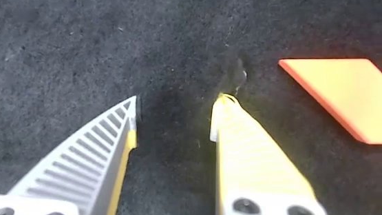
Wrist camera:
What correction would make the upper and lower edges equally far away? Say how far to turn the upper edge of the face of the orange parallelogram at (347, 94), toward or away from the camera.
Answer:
turn it 3° away from the camera
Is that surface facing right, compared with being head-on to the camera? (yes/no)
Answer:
yes
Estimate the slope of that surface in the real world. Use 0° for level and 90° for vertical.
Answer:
4°
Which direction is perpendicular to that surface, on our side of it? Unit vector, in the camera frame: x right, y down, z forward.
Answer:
x=0.08, y=0.11, z=-0.99
